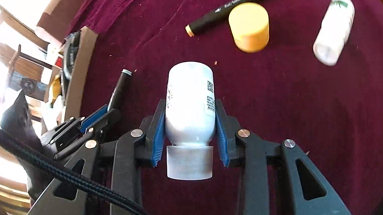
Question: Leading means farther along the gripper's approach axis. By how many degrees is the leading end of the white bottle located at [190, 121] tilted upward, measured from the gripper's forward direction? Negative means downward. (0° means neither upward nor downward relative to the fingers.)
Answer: 49

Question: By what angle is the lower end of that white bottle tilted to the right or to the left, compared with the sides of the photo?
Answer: to the right by 1°

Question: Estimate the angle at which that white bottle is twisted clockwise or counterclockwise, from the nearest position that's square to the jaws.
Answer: counterclockwise by 2°

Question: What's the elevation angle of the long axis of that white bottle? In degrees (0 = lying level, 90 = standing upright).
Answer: 0°

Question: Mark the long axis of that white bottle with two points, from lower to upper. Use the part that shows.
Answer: [191, 179] and [189, 61]

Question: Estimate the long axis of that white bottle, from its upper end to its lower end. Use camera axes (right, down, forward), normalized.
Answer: [0.02, 0.98, -0.18]

